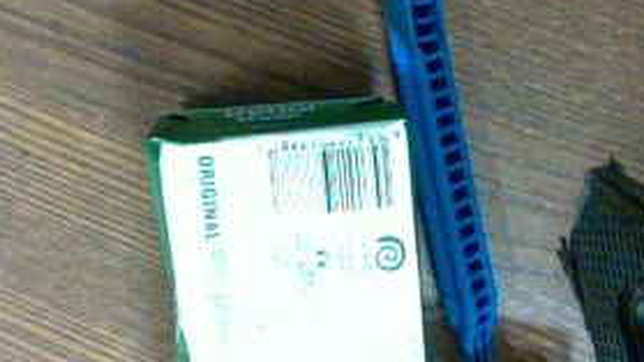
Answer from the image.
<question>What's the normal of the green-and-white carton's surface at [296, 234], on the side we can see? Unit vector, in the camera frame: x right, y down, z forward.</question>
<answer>(0.15, 0.29, -0.95)</answer>
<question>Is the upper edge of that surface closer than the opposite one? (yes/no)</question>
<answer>yes</answer>
